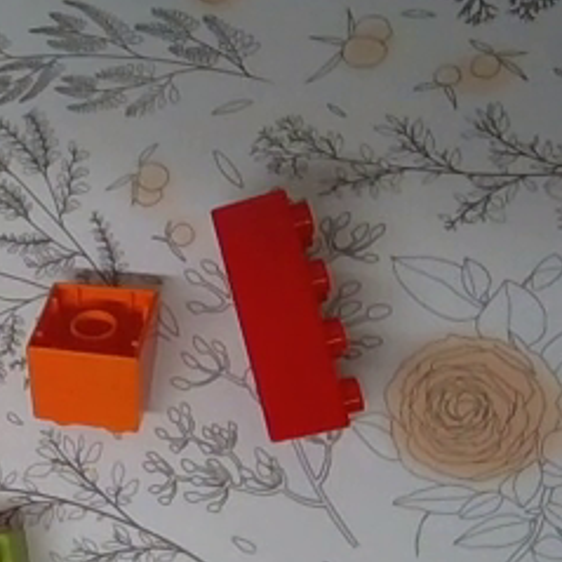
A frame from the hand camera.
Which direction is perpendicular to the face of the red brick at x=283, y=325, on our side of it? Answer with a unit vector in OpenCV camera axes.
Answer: [-0.02, -0.17, -0.99]
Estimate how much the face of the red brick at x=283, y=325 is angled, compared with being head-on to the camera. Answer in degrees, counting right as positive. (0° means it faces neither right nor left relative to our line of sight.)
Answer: -1
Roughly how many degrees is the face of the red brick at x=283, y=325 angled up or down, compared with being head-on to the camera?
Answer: 7 degrees up
